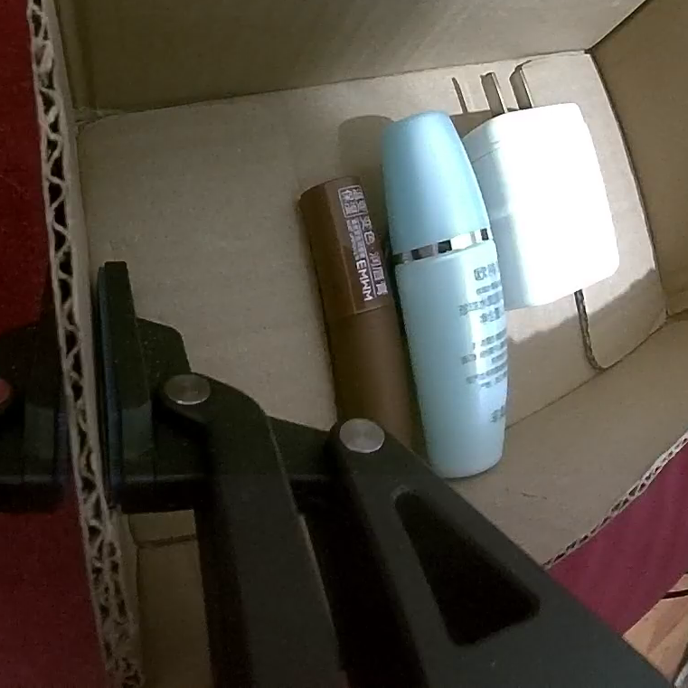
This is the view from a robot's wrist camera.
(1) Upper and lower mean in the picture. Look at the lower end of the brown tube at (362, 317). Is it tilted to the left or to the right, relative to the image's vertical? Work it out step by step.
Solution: Ends: lower (386, 453); upper (327, 182)
Result: right
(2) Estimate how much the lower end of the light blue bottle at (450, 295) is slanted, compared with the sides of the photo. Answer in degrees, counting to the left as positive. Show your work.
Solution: Ends: lower (466, 476); upper (411, 117)
Result: -9
